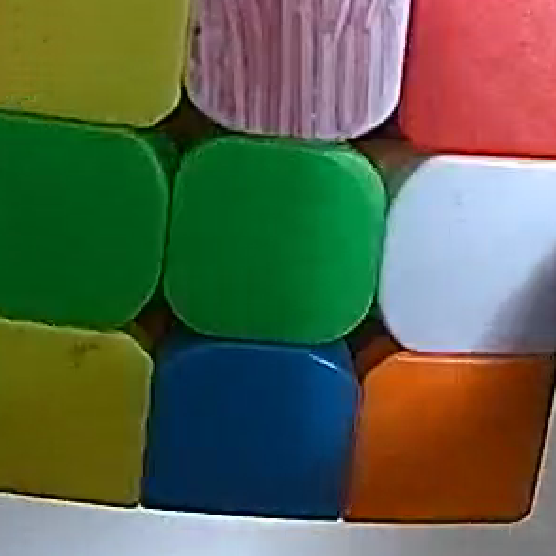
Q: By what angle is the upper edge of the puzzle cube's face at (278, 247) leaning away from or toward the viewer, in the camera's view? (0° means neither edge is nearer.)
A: 15° toward
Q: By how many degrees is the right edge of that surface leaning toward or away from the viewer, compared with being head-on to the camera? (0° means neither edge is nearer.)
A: 7° away
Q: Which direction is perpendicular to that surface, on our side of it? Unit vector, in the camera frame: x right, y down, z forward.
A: x=0.12, y=0.28, z=-0.95
